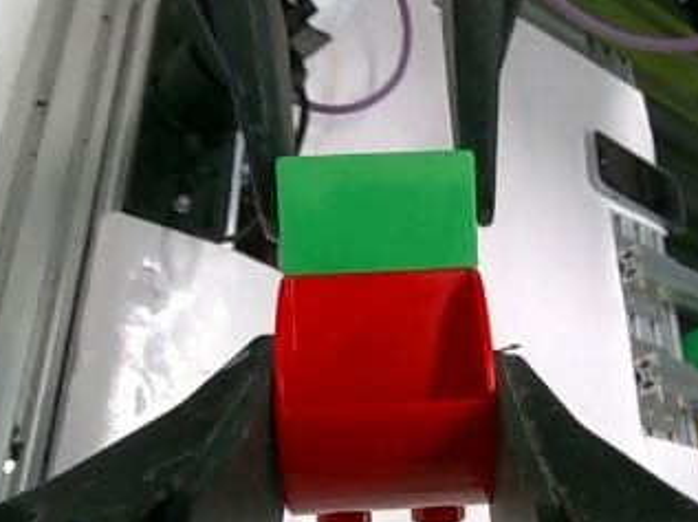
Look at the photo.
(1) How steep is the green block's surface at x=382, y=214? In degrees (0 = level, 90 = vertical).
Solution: 45°
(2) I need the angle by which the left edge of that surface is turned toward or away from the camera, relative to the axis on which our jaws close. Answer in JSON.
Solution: {"direction": "toward", "degrees": 4}
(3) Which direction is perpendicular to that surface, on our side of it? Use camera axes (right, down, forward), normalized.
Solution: (-0.02, 0.03, -1.00)
